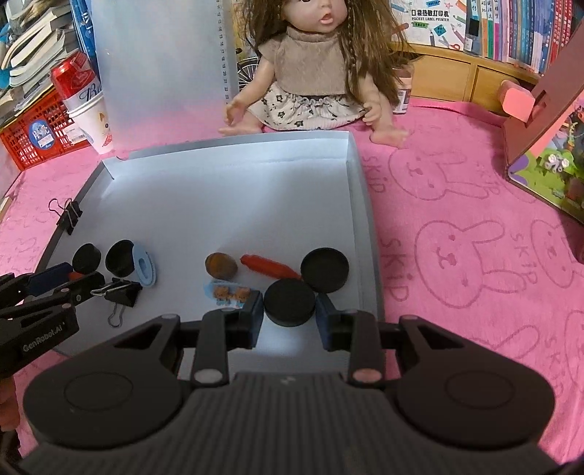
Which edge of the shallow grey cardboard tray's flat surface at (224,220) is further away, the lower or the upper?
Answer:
The upper edge
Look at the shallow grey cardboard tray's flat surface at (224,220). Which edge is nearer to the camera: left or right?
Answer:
The right edge
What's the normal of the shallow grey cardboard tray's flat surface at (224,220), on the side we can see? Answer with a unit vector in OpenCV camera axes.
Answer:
x=-0.09, y=-0.57, z=-0.82
